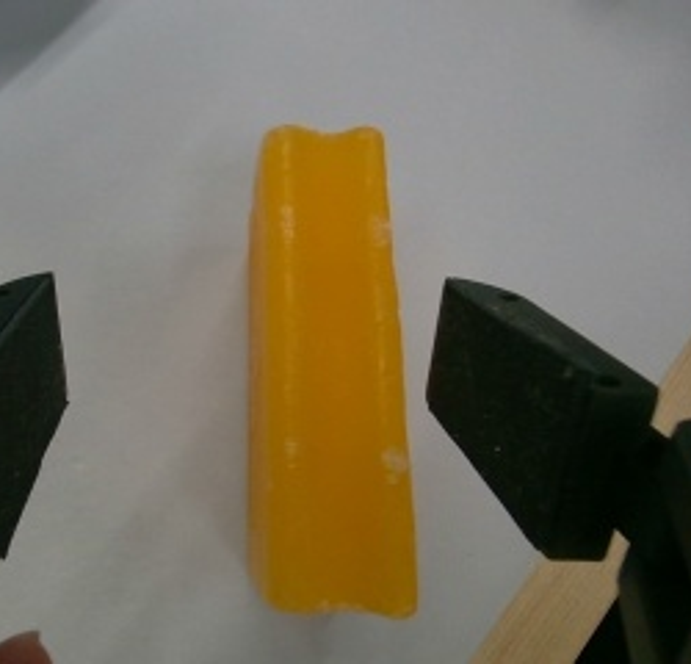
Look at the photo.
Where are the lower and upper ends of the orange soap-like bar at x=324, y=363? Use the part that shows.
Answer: x=329, y=612 and x=319, y=124
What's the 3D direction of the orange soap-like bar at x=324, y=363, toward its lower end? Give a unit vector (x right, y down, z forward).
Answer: (0.03, 0.96, -0.27)
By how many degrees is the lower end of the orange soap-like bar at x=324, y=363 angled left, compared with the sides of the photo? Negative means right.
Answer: -1
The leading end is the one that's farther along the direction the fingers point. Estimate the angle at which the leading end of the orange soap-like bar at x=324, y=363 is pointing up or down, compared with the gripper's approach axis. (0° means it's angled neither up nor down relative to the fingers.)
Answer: 57 deg up
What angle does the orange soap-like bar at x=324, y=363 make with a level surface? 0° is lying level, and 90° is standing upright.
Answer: 2 deg
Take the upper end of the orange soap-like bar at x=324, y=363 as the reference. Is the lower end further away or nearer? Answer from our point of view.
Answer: Nearer
